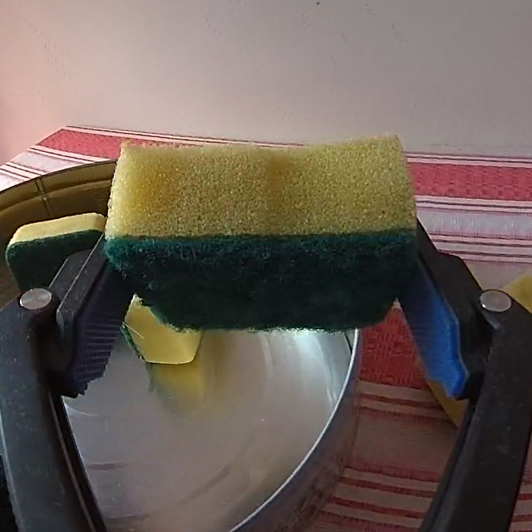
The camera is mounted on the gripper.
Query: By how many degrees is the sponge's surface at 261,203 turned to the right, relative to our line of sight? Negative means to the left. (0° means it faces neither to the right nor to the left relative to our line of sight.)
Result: -5
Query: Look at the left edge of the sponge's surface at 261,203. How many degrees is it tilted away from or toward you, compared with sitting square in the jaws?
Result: away by 5°
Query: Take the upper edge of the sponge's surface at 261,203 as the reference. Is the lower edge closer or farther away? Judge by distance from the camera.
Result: closer
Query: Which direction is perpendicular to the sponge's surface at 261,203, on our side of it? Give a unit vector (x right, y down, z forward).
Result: x=-0.07, y=-0.36, z=-0.93
